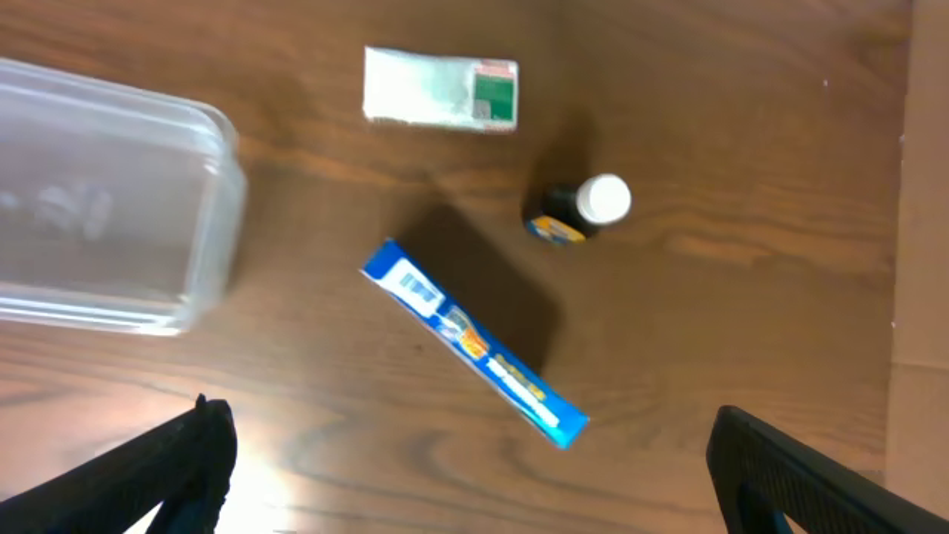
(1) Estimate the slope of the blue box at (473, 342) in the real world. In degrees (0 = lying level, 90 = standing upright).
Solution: 1°
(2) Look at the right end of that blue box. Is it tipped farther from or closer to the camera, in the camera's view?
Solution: farther
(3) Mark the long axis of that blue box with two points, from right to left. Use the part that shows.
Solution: (576, 436) and (375, 253)
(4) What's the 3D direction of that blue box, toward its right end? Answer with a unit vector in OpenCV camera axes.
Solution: (0.73, 0.68, 0.11)
